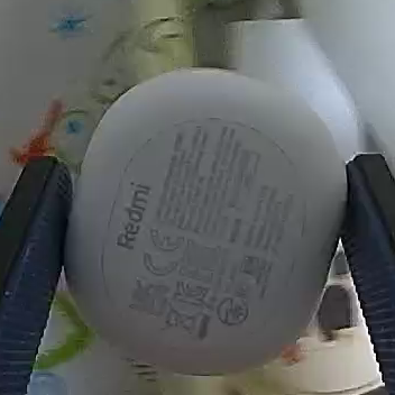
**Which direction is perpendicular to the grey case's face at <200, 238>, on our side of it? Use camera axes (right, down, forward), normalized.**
[0.01, 0.10, -0.99]

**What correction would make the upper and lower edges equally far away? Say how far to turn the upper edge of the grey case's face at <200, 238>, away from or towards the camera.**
turn it away from the camera by 9 deg

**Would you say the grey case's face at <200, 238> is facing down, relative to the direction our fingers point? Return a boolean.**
false

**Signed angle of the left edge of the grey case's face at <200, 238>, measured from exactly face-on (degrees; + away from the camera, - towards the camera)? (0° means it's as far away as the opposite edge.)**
-1

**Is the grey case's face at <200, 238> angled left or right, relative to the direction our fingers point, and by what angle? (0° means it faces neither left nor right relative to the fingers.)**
right by 1 deg

